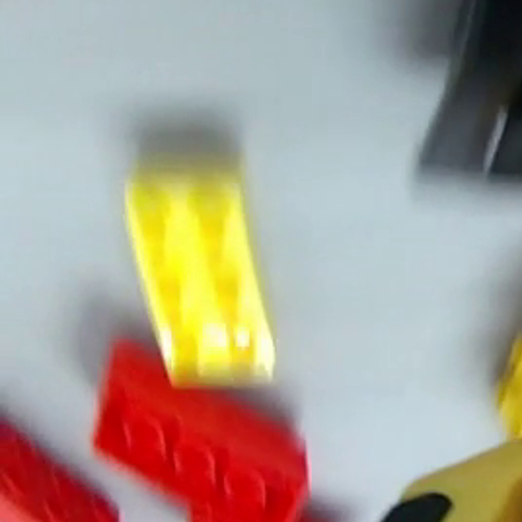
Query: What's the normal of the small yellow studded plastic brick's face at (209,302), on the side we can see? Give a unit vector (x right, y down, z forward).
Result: (-0.01, 0.45, -0.89)
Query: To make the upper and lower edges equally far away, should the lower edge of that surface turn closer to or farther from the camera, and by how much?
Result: turn it 30 degrees closer to the camera
